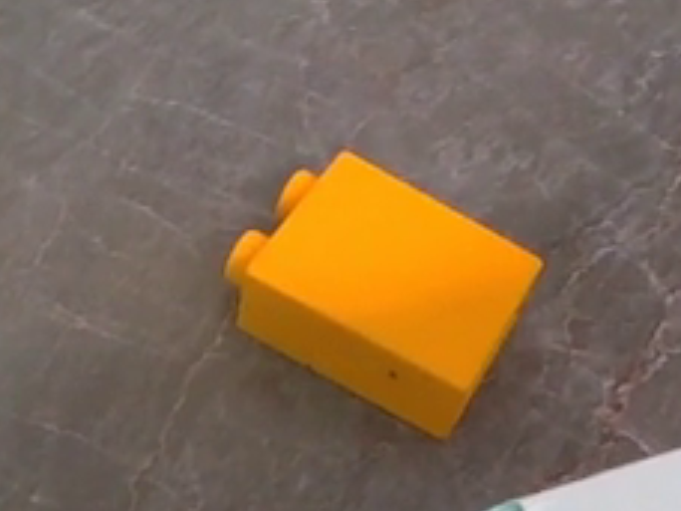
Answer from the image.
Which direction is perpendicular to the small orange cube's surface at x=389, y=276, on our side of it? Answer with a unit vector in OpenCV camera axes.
[0.15, -0.60, -0.78]
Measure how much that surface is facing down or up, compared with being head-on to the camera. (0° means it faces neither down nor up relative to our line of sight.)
up by 37 deg
